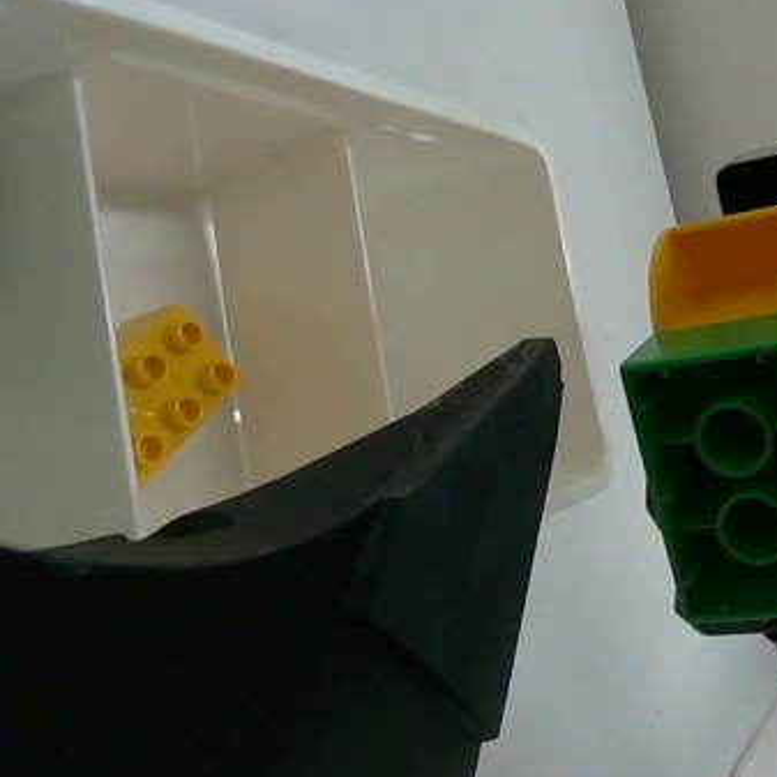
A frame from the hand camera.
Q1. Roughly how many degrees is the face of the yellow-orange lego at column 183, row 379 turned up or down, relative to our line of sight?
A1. 13° up.

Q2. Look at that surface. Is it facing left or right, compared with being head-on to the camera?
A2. Right.

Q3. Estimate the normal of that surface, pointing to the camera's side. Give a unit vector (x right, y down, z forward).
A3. x=0.78, y=-0.17, z=-0.59

